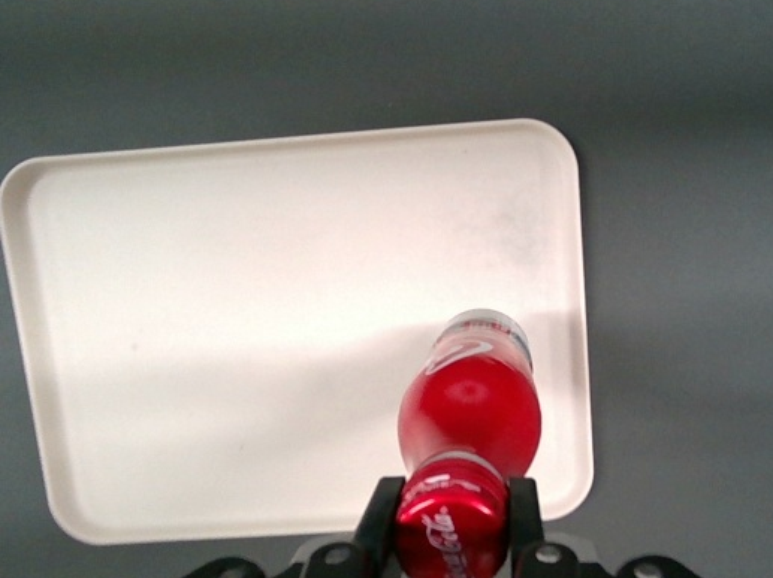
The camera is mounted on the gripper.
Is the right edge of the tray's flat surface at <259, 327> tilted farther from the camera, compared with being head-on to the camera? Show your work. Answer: Normal (right, down, forward): [-0.18, 0.09, -0.98]
Result: No.
